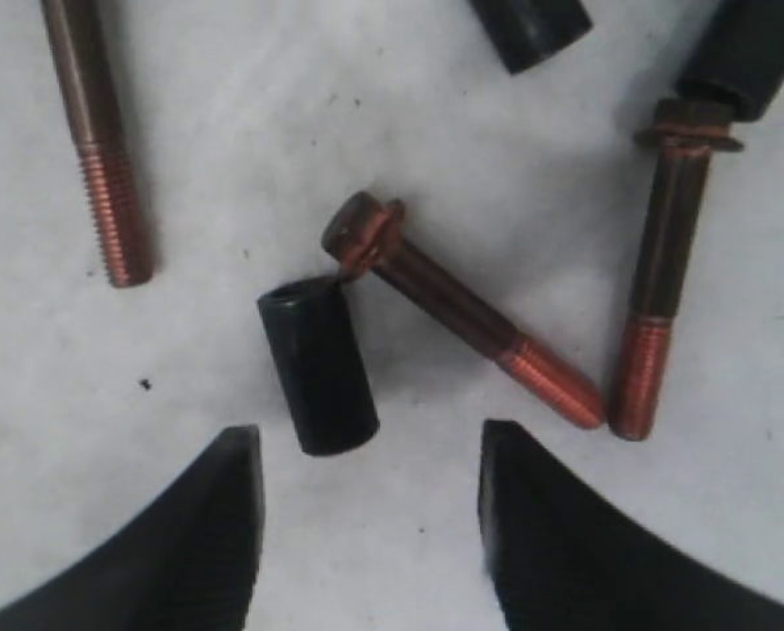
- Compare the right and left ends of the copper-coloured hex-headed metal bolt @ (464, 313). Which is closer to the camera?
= The left end
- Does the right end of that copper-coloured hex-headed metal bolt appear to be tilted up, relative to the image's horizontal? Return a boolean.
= False
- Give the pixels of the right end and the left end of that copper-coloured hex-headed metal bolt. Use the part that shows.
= (602, 422) and (338, 212)
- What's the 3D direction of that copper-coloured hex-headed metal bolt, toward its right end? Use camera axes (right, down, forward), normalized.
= (0.76, 0.58, 0.31)
